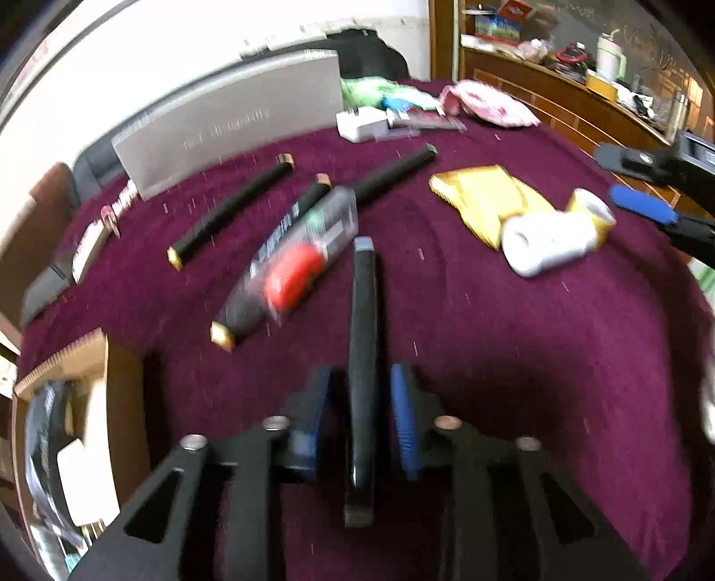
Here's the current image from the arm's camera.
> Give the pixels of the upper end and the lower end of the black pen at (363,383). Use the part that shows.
(365,236) and (360,528)
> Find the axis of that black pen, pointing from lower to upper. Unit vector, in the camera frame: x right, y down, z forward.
x=0.03, y=-0.78, z=0.62
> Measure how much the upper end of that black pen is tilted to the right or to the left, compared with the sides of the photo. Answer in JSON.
{"direction": "right", "degrees": 1}
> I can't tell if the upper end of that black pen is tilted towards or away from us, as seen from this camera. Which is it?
Away.
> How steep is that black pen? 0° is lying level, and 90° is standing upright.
4 degrees.
